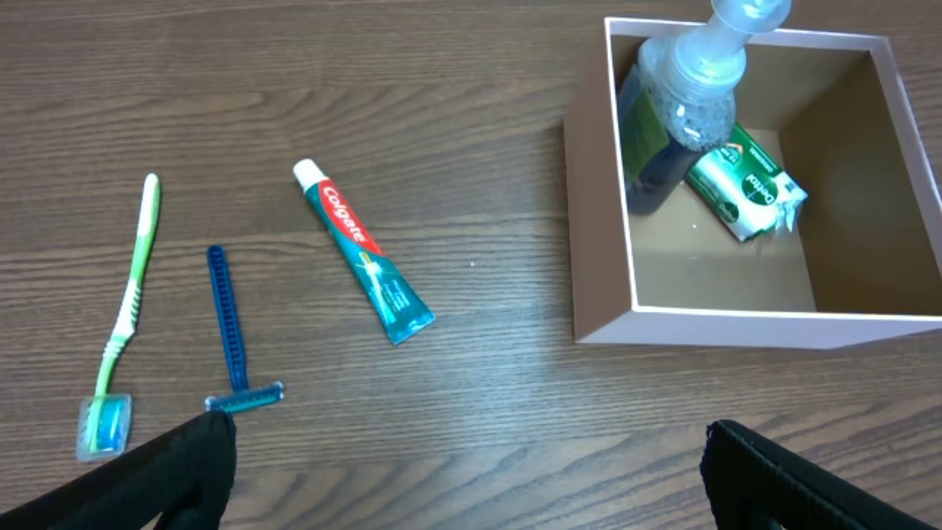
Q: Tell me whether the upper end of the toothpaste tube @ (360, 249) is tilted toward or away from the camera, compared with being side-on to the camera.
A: Away from the camera
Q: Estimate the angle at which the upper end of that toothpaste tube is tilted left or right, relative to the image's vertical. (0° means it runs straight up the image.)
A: Left by 34 deg
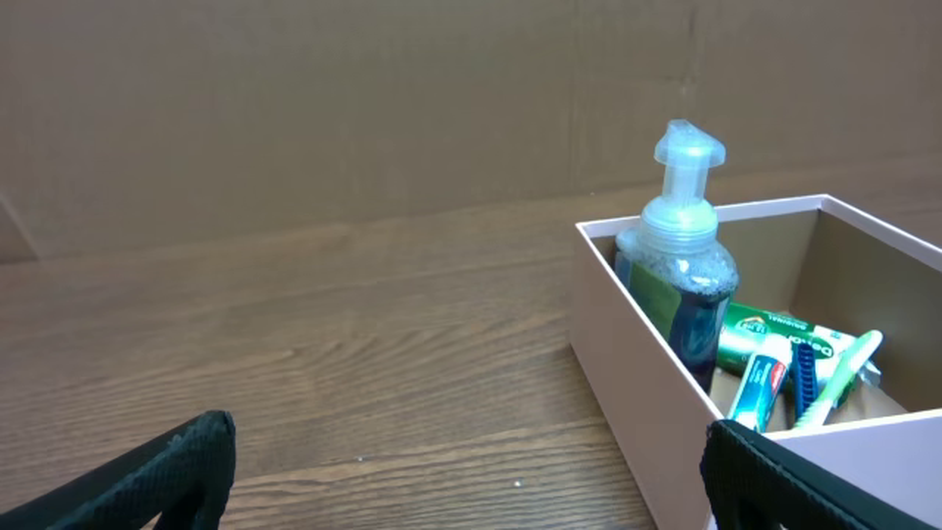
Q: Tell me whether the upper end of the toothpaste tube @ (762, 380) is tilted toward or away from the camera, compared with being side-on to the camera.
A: Away from the camera
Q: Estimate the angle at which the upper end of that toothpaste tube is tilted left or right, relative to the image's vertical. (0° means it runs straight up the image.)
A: Right by 20 deg
